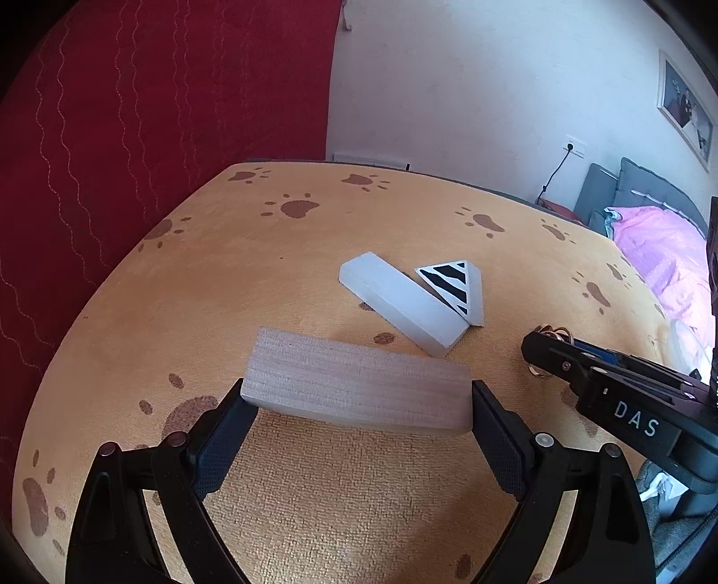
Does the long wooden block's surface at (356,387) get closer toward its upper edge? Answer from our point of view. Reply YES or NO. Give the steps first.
Normal (right, down, forward): (0.11, -0.54, -0.83)
Result: NO

